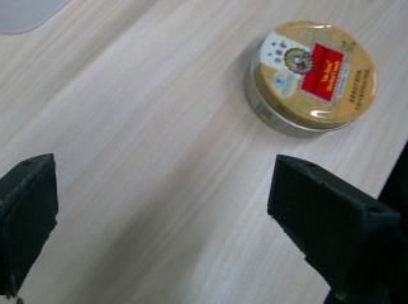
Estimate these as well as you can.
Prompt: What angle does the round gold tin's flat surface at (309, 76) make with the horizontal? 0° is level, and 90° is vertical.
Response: 1 degree

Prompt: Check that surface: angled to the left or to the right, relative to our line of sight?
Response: Right

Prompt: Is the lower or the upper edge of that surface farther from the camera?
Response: Upper

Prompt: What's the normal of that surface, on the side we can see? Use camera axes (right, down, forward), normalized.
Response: (0.27, -0.30, -0.92)

